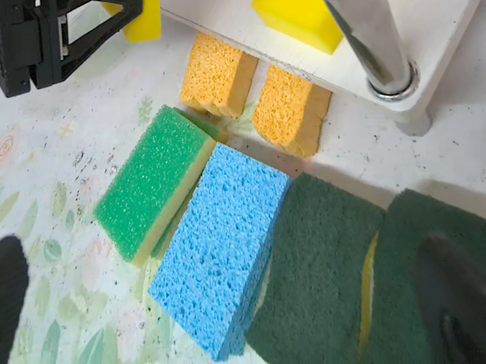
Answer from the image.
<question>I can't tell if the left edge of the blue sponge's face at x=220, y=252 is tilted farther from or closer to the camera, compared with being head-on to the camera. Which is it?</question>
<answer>Farther</answer>
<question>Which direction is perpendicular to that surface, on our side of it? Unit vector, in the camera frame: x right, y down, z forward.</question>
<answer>[-0.50, -0.28, -0.82]</answer>
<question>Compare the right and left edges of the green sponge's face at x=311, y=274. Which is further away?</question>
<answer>Left</answer>
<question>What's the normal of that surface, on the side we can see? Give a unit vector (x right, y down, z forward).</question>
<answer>[-0.45, -0.25, -0.86]</answer>
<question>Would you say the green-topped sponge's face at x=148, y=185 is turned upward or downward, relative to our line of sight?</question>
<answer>Up</answer>
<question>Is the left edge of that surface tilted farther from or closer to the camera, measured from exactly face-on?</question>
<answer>Farther</answer>
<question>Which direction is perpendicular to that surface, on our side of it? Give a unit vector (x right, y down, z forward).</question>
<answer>[-0.47, -0.27, -0.84]</answer>
